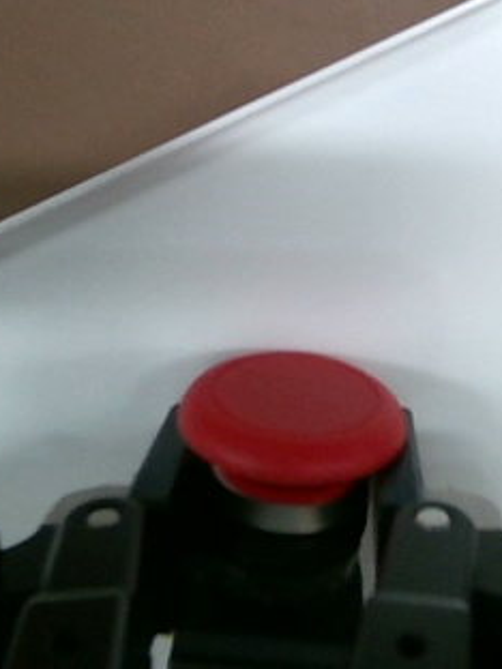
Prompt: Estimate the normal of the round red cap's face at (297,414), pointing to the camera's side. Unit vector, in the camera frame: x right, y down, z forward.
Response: x=0.06, y=-0.88, z=-0.48

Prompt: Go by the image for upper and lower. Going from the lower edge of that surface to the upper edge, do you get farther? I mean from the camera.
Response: yes

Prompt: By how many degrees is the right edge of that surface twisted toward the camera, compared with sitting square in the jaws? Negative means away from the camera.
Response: -7

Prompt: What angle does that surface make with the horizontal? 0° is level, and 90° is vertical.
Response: 81°

